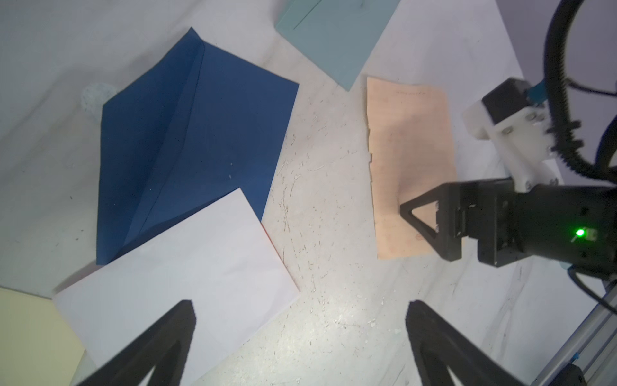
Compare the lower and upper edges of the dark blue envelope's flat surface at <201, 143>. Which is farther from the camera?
Upper.
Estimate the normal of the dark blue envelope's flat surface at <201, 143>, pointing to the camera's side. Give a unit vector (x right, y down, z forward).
x=0.32, y=-0.09, z=-0.94
